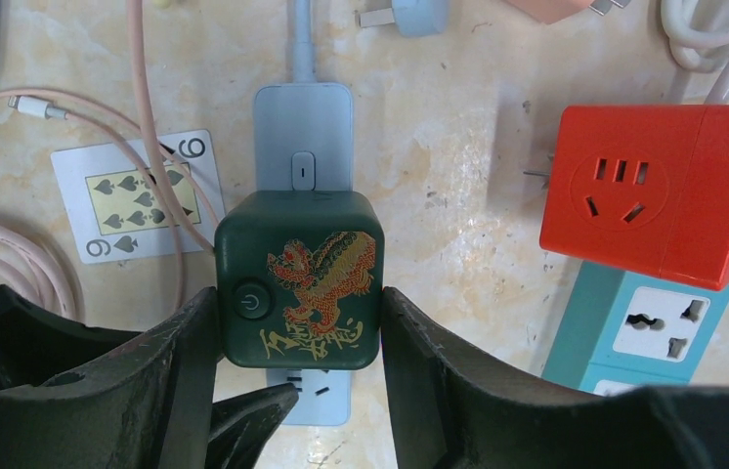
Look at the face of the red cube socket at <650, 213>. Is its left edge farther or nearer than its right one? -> farther
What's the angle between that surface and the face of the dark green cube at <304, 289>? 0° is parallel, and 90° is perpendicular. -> 50 degrees
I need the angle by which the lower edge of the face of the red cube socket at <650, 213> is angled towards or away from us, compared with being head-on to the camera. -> away by 5 degrees
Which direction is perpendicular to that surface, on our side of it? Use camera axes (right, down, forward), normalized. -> x=-0.72, y=0.12, z=-0.69
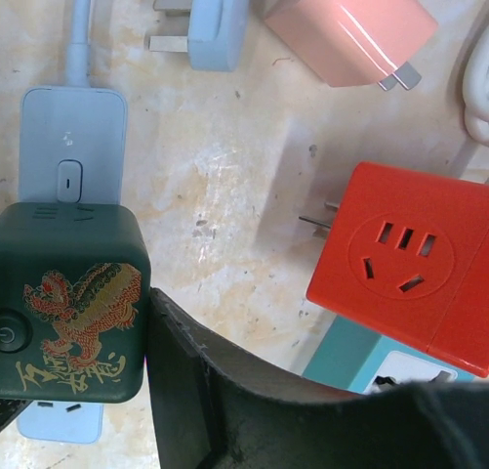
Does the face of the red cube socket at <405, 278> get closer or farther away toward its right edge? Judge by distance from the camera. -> closer
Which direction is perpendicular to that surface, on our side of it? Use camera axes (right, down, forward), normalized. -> x=-0.48, y=0.01, z=-0.88
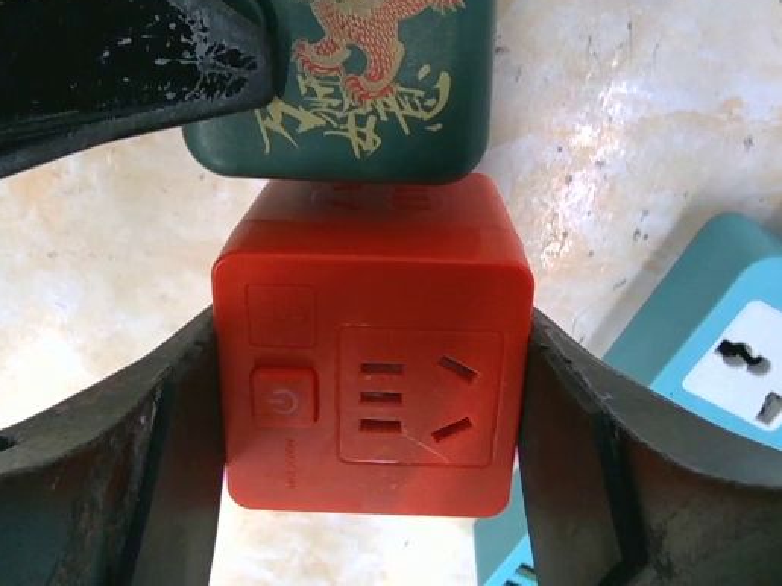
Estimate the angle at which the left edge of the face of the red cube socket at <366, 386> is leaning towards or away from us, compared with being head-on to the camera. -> away by 3 degrees
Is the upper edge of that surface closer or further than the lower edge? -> closer
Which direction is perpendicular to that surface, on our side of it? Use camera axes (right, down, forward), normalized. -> x=-0.01, y=0.42, z=-0.91
